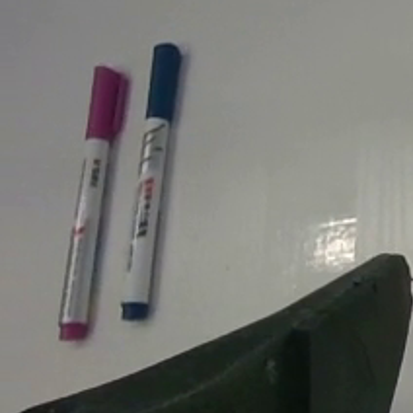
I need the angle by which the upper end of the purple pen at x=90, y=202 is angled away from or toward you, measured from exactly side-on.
away by 18°
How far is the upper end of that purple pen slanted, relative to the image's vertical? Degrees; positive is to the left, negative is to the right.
-9
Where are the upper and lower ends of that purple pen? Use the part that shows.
x=111, y=68 and x=68, y=339
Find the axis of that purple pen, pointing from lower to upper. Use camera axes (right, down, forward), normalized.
[0.08, -0.95, 0.31]
